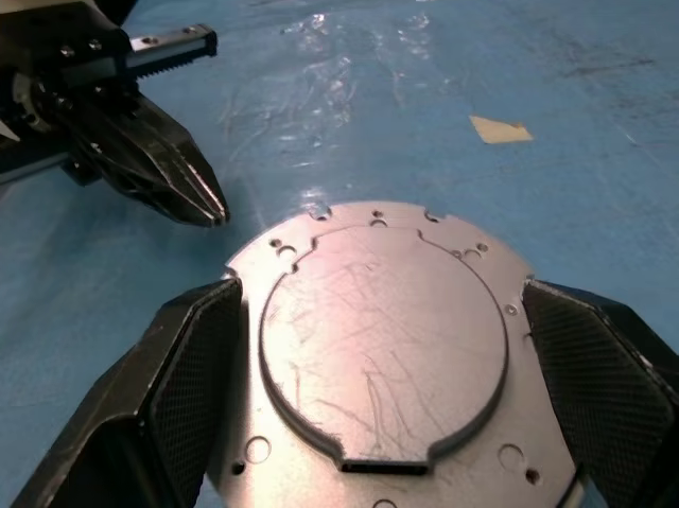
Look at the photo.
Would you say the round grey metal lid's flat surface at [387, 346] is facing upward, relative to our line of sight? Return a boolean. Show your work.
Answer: Normal (right, down, forward): [-0.03, -0.66, -0.75]
Result: True
